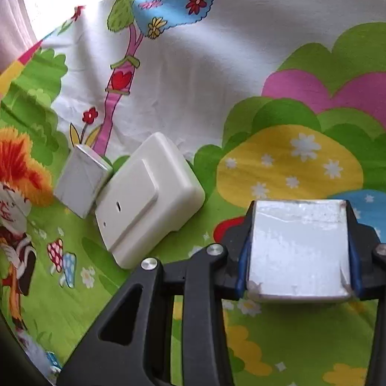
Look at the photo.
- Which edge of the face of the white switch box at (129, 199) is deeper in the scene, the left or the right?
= left
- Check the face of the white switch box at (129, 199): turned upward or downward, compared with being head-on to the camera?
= up
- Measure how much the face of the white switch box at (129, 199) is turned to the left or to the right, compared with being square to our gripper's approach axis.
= 12 degrees left
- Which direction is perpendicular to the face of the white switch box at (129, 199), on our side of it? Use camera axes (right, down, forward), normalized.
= x=-0.58, y=-0.16, z=-0.80
